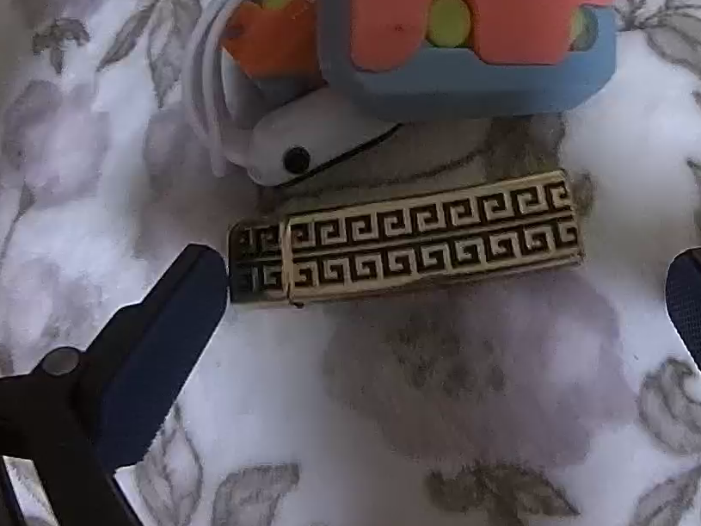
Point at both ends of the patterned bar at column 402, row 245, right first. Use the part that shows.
column 575, row 211 and column 228, row 269

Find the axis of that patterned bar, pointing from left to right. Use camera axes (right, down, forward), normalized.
[0.95, -0.15, -0.27]

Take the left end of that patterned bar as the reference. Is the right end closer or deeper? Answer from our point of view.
closer

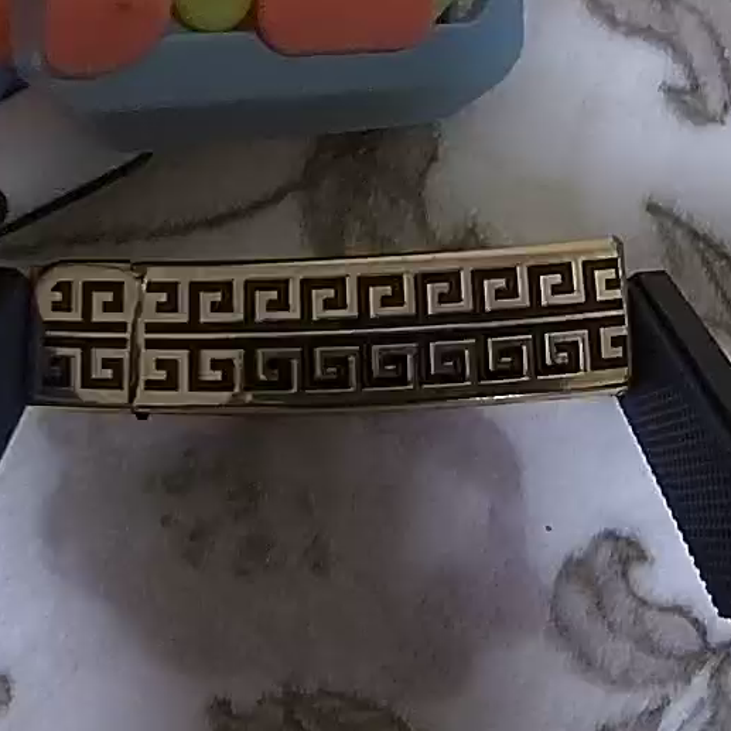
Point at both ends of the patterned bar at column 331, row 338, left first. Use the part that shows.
column 30, row 340 and column 630, row 313

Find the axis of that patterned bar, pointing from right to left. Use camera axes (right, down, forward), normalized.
[-1.00, 0.05, 0.01]

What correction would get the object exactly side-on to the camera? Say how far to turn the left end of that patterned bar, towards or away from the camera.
turn it 3 degrees towards the camera

